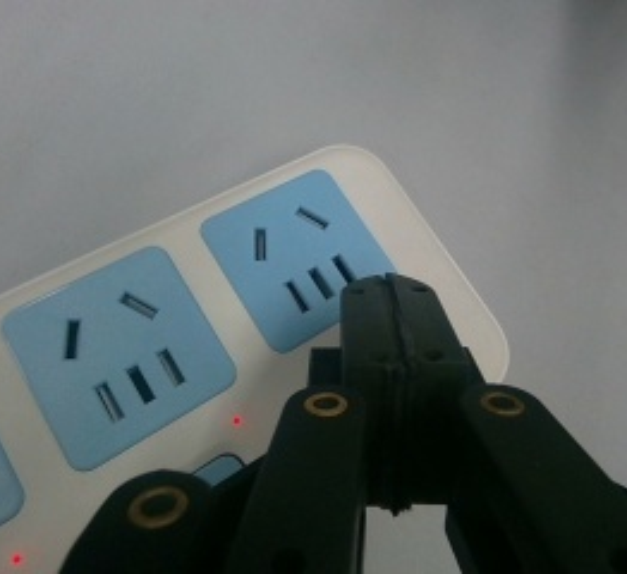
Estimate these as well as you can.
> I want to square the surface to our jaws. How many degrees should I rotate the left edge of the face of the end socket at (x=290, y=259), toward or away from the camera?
turn it away from the camera by 11 deg
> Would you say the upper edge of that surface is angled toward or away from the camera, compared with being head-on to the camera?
away from the camera
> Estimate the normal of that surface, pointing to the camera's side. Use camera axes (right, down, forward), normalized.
(0.16, -0.33, -0.93)
